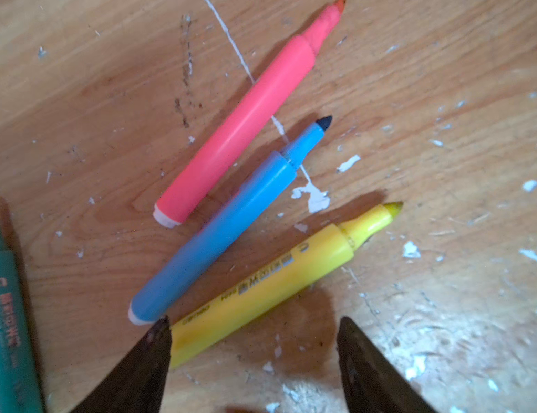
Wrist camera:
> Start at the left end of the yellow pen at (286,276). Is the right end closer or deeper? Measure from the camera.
closer
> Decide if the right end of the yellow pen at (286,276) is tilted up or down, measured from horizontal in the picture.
up
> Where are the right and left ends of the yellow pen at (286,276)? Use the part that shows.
(403,202) and (166,352)
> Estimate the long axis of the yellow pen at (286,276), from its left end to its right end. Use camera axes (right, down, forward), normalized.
x=0.84, y=-0.54, z=-0.07
